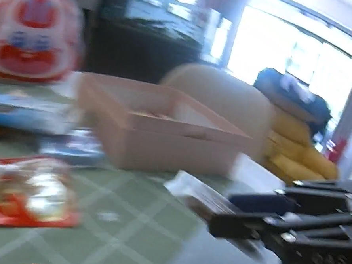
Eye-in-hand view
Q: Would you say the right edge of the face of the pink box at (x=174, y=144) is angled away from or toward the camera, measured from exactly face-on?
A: Away from the camera.
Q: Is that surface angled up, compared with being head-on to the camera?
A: No.
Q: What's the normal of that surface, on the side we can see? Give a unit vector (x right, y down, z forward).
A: [0.51, 0.39, -0.76]
